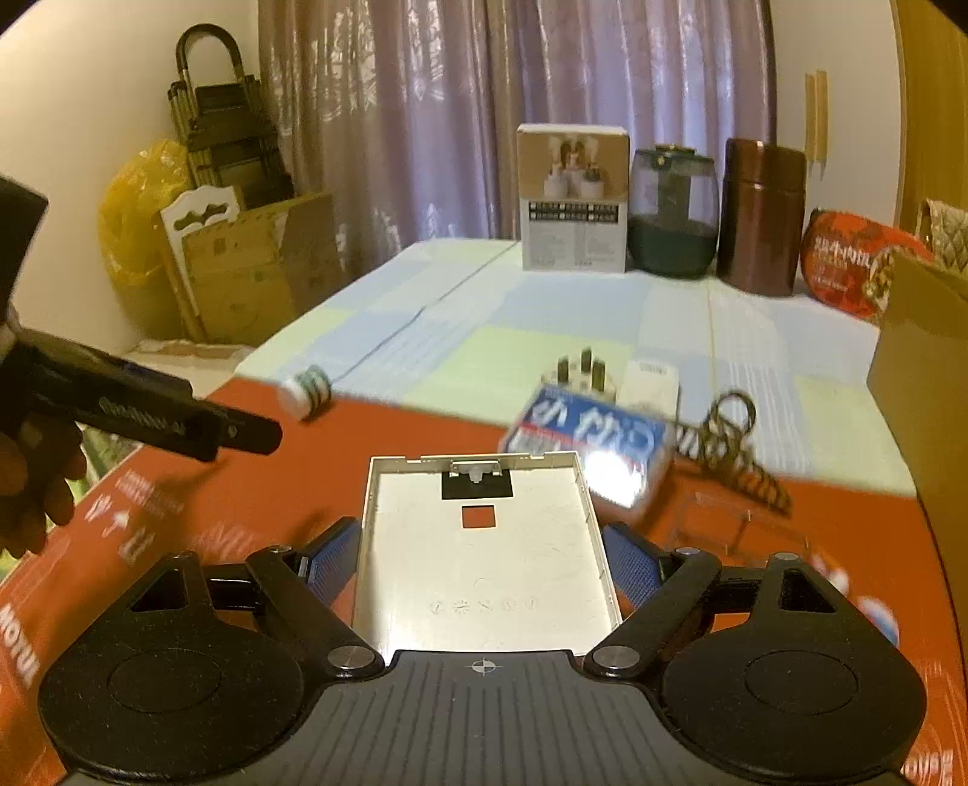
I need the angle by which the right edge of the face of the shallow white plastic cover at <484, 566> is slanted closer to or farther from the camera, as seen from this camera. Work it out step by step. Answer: Normal (right, down, forward): [0.00, -0.80, -0.60]
Result: 0 degrees
